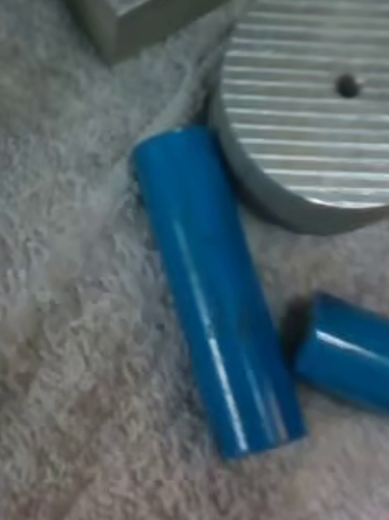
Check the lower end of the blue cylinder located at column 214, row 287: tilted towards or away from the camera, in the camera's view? towards the camera
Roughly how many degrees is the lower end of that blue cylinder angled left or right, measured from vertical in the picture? 18 degrees right
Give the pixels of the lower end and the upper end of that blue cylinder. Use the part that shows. column 266, row 450 and column 166, row 133
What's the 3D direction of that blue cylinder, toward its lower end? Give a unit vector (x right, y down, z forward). x=0.29, y=0.94, z=-0.17
